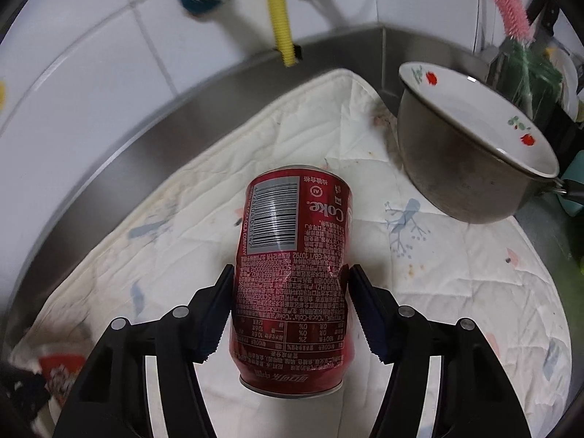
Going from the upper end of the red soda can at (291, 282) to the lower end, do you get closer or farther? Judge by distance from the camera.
Closer.
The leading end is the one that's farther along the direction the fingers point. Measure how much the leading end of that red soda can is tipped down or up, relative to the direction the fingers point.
49 degrees up.
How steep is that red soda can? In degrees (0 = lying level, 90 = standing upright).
6 degrees.
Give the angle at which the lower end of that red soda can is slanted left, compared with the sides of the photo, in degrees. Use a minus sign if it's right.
0
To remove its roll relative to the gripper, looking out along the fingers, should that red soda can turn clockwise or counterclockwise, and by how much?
0 degrees.
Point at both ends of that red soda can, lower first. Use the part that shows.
(291, 397) and (292, 165)
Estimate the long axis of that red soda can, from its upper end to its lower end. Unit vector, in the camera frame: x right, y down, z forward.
[0.00, 0.91, -0.41]
